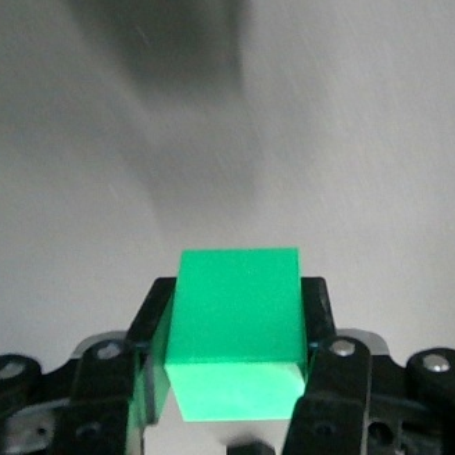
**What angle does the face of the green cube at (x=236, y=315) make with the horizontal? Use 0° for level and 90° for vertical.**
82 deg

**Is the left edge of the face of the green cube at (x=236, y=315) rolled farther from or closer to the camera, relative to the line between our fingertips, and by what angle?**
0 deg

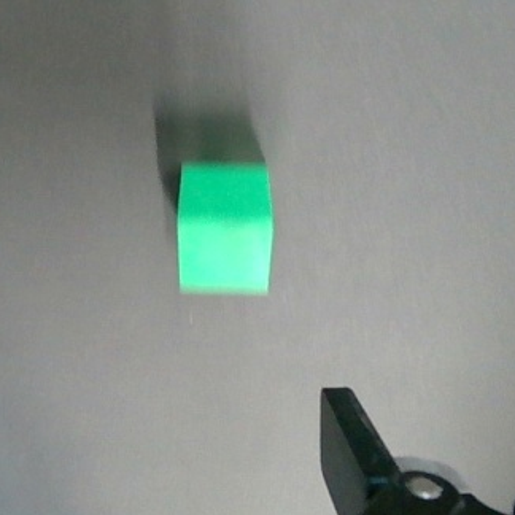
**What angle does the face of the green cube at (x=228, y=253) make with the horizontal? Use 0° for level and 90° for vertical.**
2 deg

